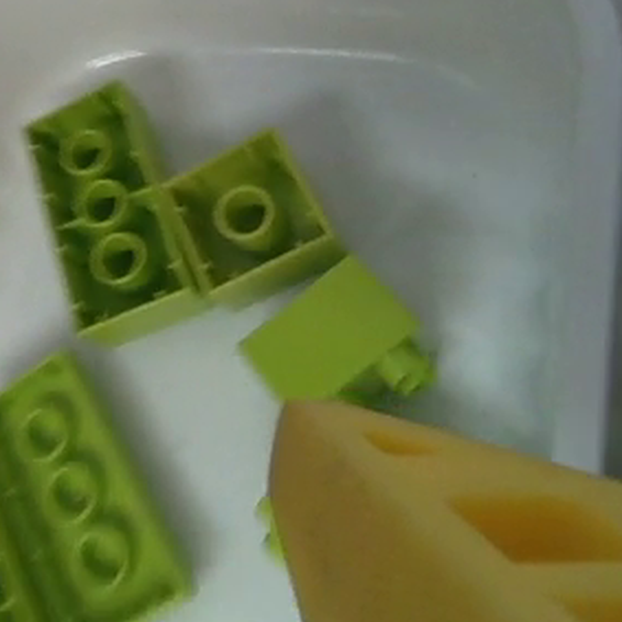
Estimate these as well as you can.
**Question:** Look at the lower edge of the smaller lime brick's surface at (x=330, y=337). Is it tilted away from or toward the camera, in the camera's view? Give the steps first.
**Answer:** Normal (right, down, forward): (-0.21, -0.24, -0.95)
Result: toward

